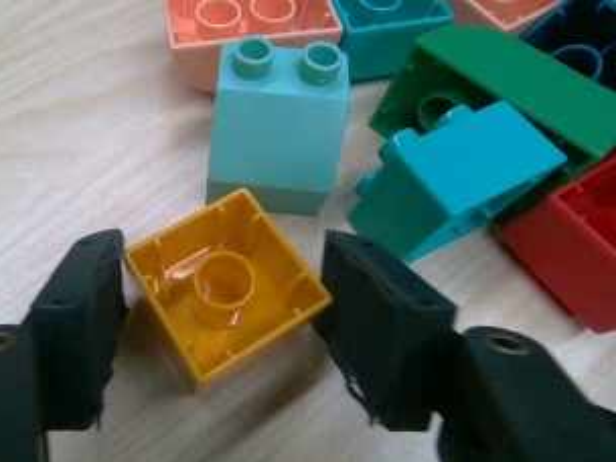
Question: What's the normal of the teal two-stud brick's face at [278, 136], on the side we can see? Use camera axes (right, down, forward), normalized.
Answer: [0.16, 0.33, -0.93]

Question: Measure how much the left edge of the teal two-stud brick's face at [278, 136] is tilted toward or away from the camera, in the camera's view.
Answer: 6 degrees toward the camera

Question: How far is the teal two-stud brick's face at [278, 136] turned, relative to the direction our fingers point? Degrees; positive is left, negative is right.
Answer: 5

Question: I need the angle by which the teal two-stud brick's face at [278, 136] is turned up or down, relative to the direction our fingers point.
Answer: 3 degrees down

